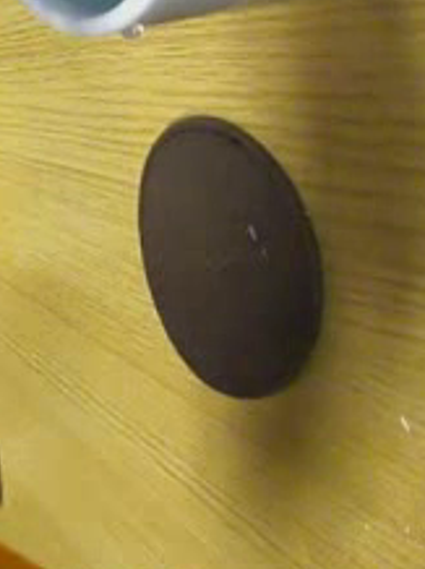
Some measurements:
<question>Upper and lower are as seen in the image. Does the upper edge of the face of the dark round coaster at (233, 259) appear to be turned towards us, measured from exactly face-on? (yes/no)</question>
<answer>yes</answer>
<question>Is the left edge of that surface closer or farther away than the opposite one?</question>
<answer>farther away</answer>
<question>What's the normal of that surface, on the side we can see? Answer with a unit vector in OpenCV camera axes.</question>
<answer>[-0.78, 0.29, -0.55]</answer>
